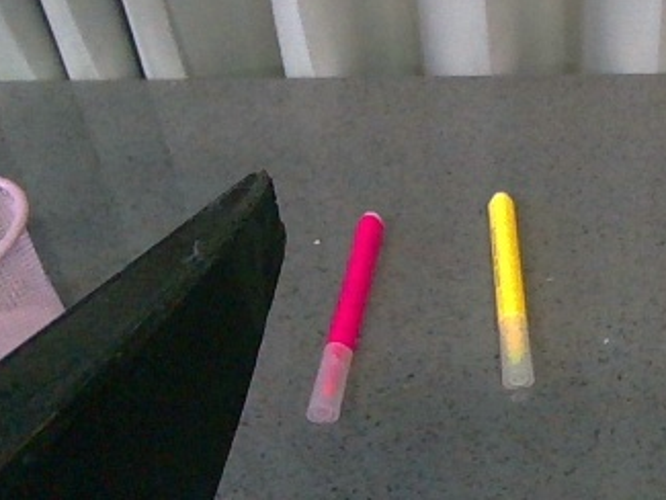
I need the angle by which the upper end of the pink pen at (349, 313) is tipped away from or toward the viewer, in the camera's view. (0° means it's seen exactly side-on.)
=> 38° away
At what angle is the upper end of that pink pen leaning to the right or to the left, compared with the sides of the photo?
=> 15° right
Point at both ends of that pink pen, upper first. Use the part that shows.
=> (375, 213) and (320, 423)
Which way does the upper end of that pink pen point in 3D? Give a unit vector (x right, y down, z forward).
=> (0.21, -0.72, 0.66)
